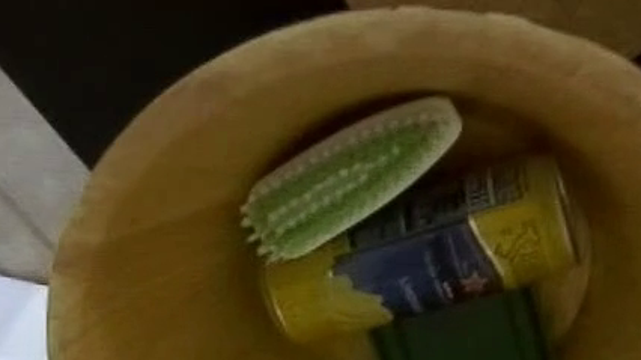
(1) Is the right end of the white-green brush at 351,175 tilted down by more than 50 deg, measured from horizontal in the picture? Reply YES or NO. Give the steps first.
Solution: Ends: right 454,106; left 251,241
Result: NO
